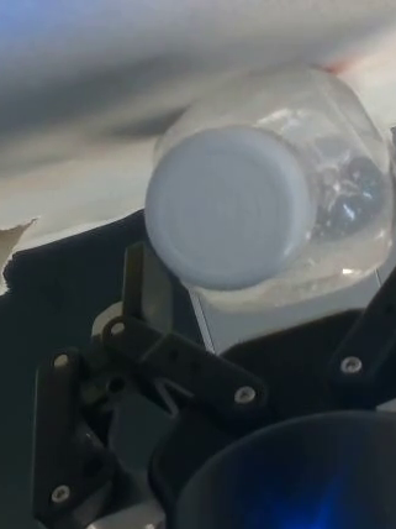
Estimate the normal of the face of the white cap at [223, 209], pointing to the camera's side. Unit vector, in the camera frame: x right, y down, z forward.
x=-0.23, y=0.13, z=-0.96
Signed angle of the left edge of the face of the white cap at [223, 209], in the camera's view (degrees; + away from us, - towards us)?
12
